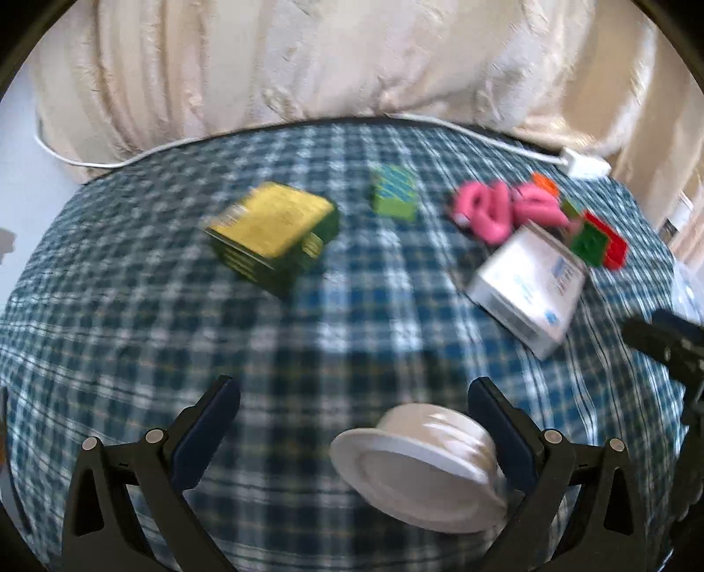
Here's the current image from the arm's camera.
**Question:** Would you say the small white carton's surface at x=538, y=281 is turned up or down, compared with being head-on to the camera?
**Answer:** up

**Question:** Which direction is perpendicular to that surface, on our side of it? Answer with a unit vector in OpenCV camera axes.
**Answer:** (0.02, -0.63, -0.77)

